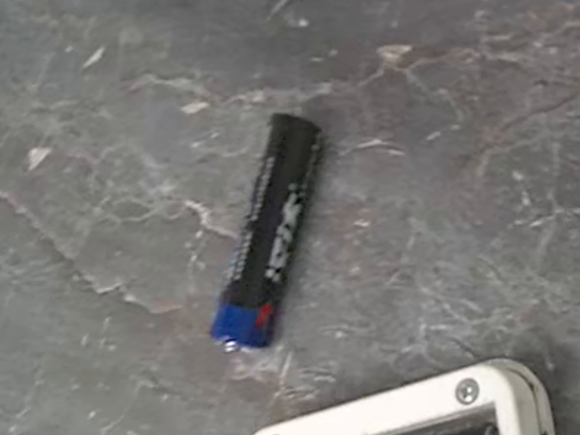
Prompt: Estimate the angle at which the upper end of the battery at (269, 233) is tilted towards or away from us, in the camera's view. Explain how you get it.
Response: Ends: upper (302, 118); lower (236, 349)
Axis, lower to upper (right, down, forward): [0.28, -0.93, 0.25]
Result: 13 degrees away

